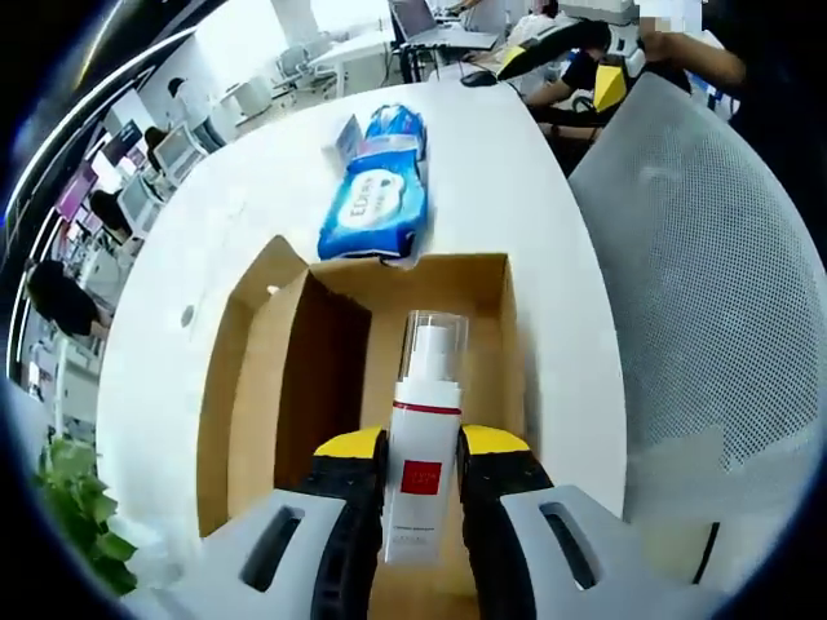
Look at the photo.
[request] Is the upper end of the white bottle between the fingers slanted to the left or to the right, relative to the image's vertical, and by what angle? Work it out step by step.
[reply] Ends: upper (439, 312); lower (406, 565)
Result: 7 degrees to the right
